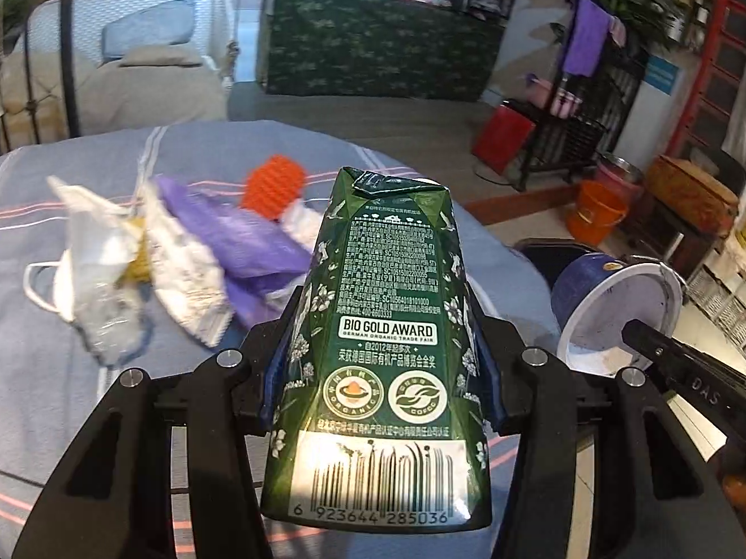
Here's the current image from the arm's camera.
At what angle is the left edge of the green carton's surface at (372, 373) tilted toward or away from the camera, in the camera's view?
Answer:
6 degrees toward the camera
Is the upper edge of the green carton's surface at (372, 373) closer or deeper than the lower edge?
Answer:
deeper
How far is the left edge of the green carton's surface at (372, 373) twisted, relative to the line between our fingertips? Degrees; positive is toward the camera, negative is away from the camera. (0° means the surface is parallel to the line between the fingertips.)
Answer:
6
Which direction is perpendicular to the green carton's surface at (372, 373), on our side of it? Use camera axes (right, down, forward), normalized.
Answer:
x=0.10, y=-0.57, z=-0.82
